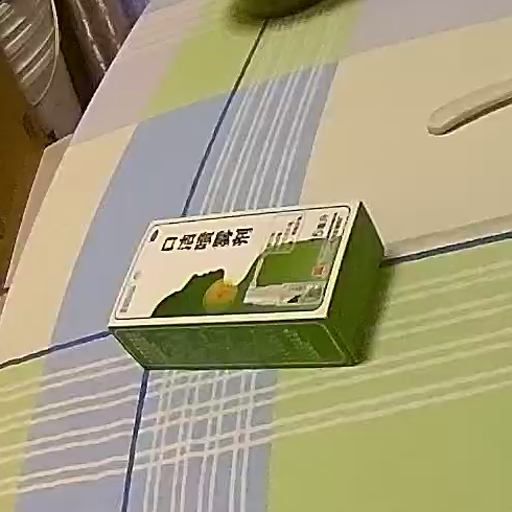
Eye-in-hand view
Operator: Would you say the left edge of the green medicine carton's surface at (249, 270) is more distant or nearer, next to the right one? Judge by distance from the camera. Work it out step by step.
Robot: Normal (right, down, forward): [-0.45, -0.63, -0.64]
Result: More distant
